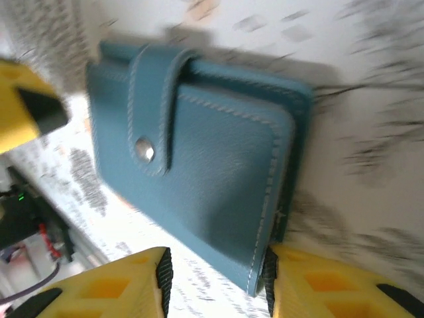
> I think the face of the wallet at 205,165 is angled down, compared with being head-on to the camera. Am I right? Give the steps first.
Normal (right, down, forward): (-0.64, 0.31, -0.70)
Result: Yes
